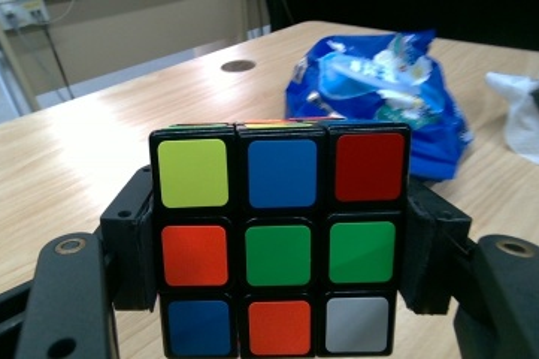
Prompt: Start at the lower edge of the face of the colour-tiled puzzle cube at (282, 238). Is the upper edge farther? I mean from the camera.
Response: No

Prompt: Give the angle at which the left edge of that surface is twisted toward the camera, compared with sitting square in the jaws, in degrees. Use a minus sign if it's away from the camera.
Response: -1

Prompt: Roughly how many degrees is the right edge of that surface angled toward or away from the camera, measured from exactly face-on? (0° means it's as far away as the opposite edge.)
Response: Away from the camera by 7°

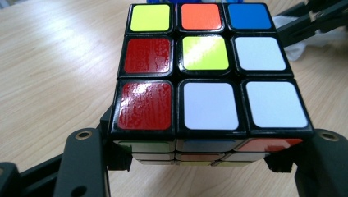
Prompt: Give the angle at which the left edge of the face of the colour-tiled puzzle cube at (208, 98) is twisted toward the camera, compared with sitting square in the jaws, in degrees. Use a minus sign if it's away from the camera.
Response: -2

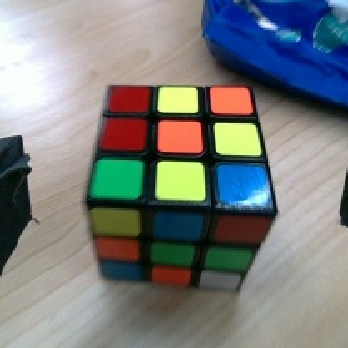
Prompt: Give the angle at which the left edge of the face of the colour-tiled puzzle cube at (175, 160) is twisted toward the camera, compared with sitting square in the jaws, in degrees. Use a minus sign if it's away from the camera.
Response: -2

